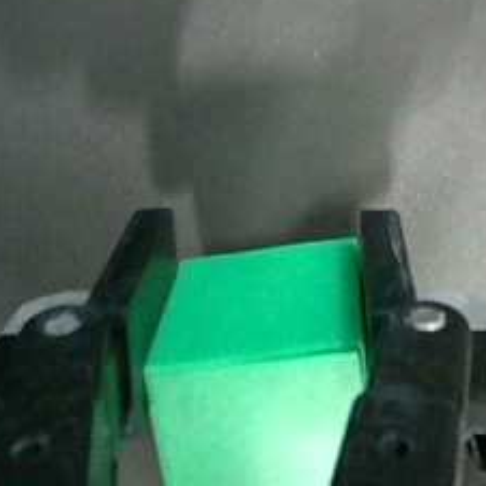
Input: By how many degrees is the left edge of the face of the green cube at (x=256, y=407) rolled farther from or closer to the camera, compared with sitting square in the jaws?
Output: Closer by 3 degrees
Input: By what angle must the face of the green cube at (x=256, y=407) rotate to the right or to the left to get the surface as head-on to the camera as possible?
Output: 0 degrees
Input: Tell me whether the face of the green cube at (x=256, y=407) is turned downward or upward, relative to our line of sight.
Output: Down
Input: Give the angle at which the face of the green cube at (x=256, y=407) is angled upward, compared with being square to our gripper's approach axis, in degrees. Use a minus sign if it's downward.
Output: -8
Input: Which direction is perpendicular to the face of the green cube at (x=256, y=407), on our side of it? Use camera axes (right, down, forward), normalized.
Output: (-0.02, 0.50, -0.86)
